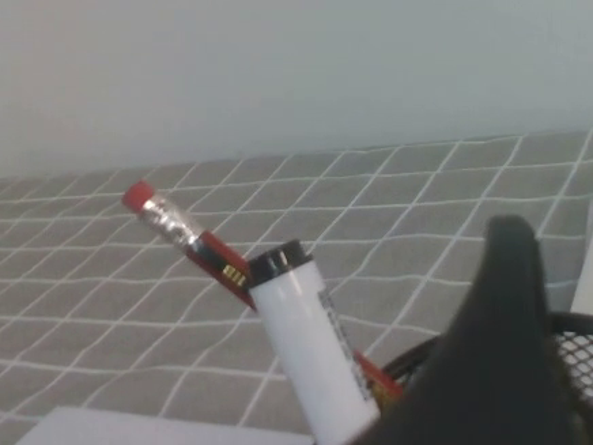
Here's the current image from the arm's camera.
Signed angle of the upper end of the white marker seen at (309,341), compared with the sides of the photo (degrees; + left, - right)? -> 22
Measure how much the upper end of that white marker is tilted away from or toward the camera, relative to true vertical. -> Away from the camera by 29°
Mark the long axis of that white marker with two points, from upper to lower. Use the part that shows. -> (271,249) and (349,438)
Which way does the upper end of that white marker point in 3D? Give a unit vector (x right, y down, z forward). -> (-0.39, -0.91, 0.09)
